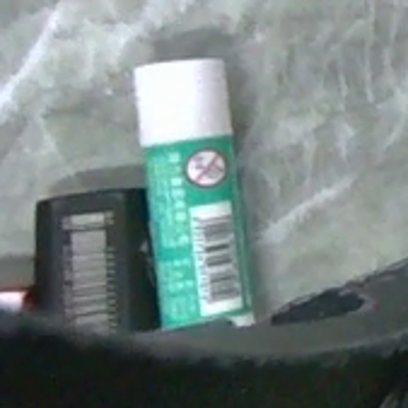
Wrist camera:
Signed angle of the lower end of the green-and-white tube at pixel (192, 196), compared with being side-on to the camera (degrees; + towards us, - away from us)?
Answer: 0
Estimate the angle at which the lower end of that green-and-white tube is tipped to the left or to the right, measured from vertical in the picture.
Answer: 9 deg right
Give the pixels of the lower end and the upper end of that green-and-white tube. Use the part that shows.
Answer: (214, 333) and (172, 61)
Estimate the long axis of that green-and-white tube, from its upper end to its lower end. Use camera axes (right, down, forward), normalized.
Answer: (0.17, 0.98, 0.00)
